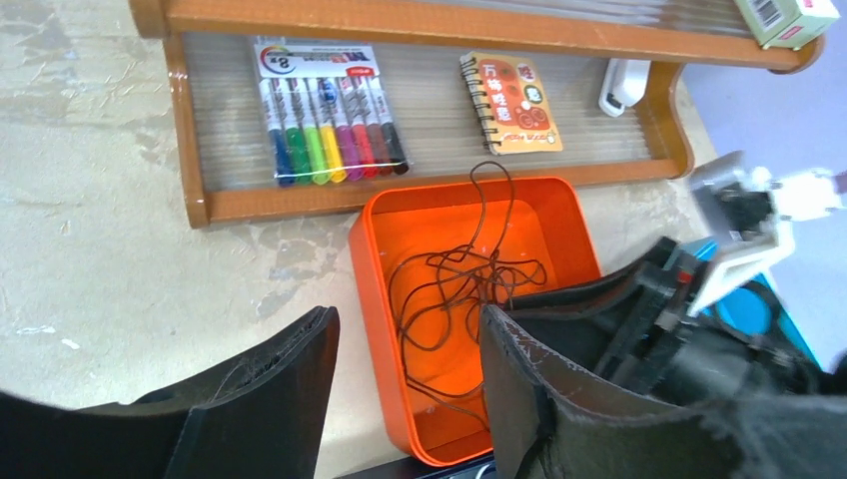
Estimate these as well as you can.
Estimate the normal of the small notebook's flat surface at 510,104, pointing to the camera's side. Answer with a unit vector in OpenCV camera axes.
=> [0.36, -0.31, -0.88]
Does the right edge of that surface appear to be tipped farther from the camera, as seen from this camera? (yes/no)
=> yes
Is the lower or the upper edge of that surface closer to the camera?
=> the lower edge
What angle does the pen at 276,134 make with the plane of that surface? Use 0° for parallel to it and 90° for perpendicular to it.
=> 5°
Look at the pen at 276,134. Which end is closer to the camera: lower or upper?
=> the lower end
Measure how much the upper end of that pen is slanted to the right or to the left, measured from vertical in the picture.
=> 12° to the left
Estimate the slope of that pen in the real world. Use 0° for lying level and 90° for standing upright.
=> 7°
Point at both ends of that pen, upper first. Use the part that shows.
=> 264,80 and 287,185
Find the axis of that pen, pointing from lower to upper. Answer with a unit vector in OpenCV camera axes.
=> [-0.29, -0.91, 0.30]
